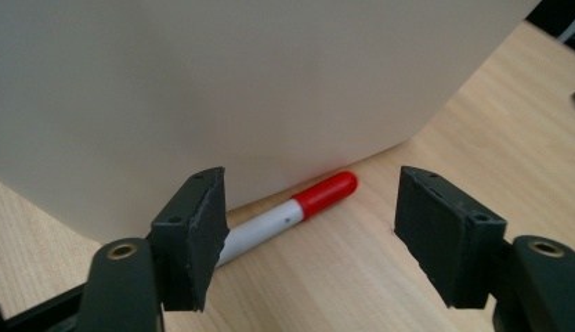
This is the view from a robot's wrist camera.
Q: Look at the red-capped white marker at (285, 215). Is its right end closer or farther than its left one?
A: farther
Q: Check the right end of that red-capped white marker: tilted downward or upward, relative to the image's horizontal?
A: up
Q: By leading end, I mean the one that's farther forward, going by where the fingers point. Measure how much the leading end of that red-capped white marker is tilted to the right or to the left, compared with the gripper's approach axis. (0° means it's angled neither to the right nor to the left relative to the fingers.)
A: right by 62°
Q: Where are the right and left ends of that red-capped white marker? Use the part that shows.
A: (356, 178) and (211, 254)
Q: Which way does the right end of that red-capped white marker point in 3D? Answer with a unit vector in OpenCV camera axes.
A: (0.85, -0.39, 0.35)
